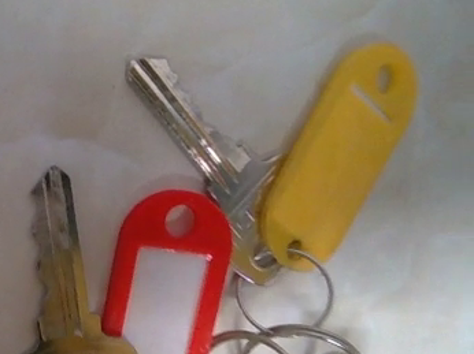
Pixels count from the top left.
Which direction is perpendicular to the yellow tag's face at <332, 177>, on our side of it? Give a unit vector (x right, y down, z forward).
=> (0.63, 0.12, -0.76)
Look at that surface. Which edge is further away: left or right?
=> Right.
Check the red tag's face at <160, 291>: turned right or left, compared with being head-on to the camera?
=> Right.
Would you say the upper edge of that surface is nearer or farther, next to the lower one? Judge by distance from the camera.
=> Nearer.
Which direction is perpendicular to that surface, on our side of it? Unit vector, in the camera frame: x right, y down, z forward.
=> (0.56, 0.13, -0.82)
